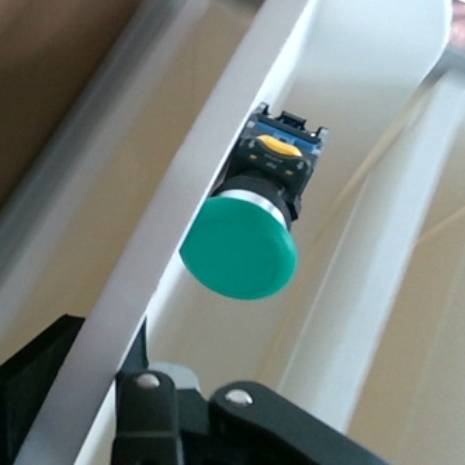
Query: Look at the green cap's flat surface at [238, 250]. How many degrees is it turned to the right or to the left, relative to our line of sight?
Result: left by 7 degrees
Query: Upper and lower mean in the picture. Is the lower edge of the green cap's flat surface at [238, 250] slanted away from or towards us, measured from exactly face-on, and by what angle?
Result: away by 34 degrees
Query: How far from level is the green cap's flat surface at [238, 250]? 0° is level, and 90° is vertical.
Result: 80 degrees
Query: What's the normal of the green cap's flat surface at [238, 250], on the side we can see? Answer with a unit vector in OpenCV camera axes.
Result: (-0.11, 0.53, -0.84)
